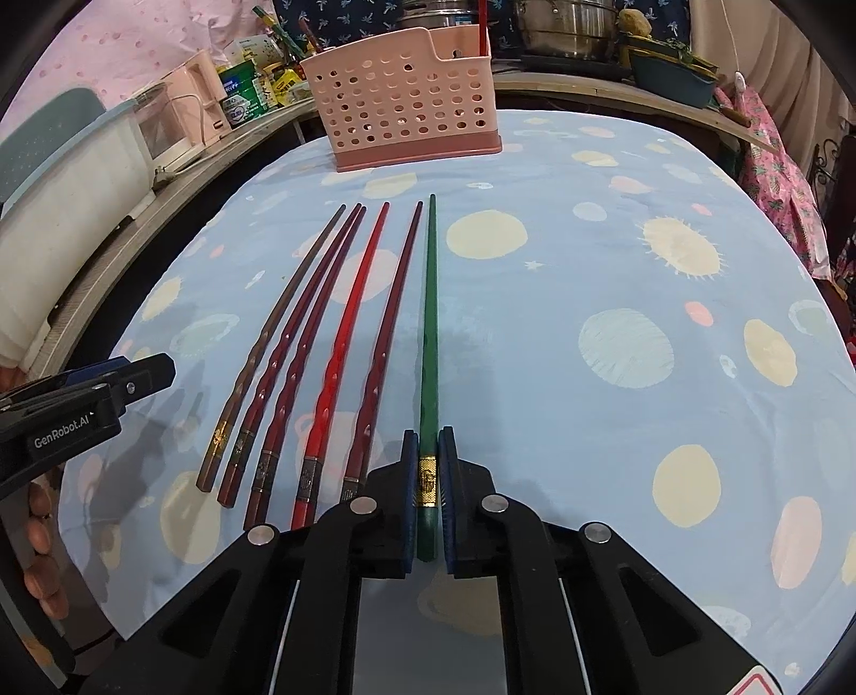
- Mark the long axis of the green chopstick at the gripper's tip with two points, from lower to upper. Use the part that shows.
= (427,562) and (433,194)
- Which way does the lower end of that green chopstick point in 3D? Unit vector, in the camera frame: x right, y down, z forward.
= x=-0.02, y=0.79, z=-0.62
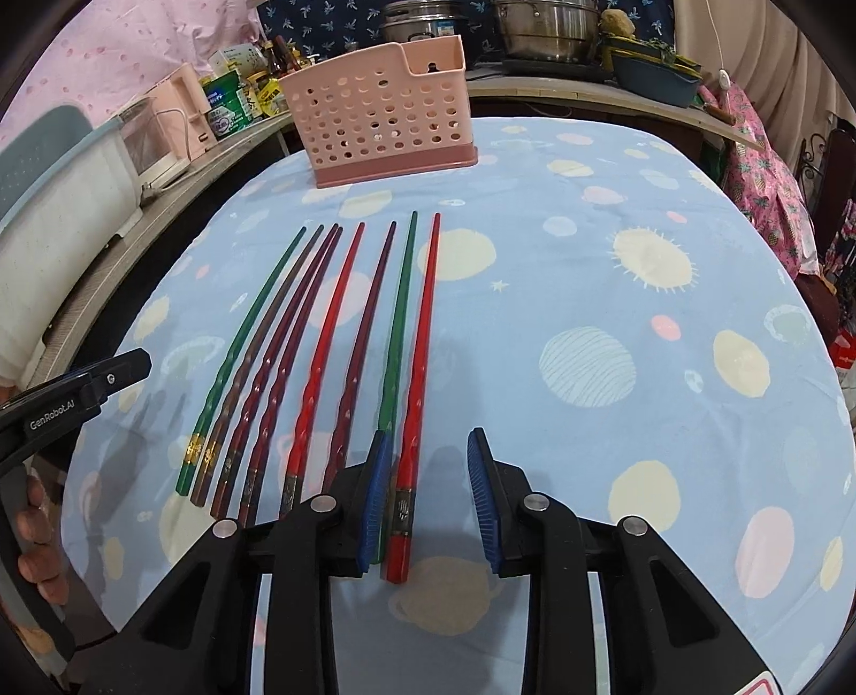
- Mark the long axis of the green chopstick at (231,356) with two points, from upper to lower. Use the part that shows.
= (305,226) and (180,495)
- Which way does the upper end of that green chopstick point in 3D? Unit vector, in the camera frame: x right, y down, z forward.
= x=0.14, y=-0.81, z=0.57
